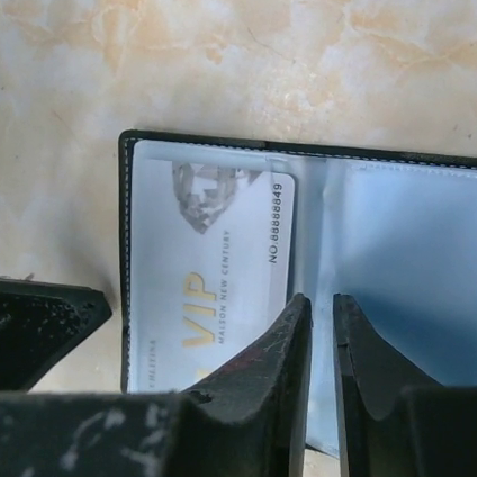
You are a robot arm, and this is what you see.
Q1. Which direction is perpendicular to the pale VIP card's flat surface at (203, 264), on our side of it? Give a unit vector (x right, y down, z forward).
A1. x=-0.54, y=0.16, z=-0.83

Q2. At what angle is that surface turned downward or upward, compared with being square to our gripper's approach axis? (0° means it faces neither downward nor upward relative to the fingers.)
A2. 40 degrees upward

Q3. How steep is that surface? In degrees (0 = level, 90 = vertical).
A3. 3 degrees

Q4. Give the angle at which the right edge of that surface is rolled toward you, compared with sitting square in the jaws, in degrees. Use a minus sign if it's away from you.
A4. 22

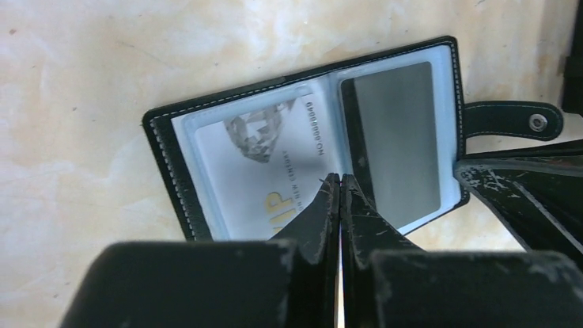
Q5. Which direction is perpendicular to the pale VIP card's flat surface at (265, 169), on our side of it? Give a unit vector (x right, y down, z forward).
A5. x=0.29, y=0.25, z=-0.92

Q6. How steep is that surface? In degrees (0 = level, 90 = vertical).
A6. 2 degrees

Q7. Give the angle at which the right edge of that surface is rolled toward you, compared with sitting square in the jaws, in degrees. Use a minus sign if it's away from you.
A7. -25

